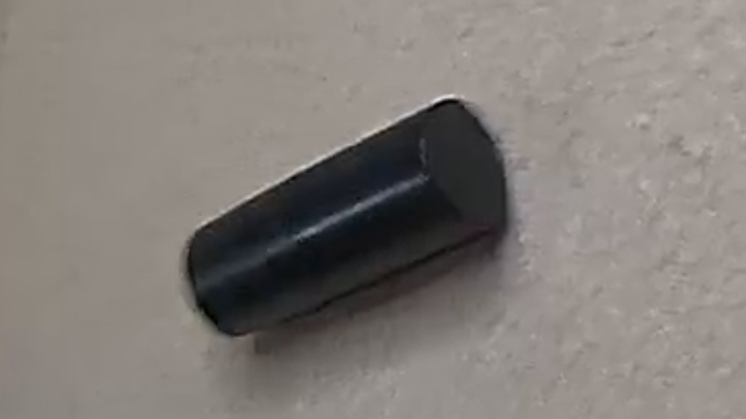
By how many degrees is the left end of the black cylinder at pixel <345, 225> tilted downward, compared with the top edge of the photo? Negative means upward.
26
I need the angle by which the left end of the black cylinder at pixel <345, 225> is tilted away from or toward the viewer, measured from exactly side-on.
39 deg away
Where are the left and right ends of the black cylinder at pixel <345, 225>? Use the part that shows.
<195, 300> and <499, 153>
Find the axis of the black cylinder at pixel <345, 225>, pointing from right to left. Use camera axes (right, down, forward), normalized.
x=-0.73, y=0.32, z=0.60
